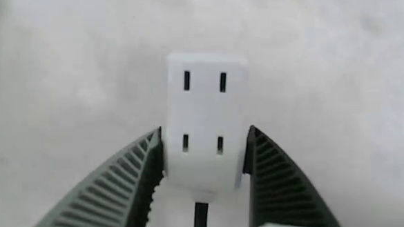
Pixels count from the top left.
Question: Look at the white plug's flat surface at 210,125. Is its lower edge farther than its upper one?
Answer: yes

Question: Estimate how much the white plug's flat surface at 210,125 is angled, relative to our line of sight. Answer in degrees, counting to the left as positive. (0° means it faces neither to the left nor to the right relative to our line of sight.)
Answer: 1

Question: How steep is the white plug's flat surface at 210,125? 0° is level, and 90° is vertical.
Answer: 0 degrees

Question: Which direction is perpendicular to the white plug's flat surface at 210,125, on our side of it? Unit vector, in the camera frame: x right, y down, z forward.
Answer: [-0.05, 0.33, -0.94]

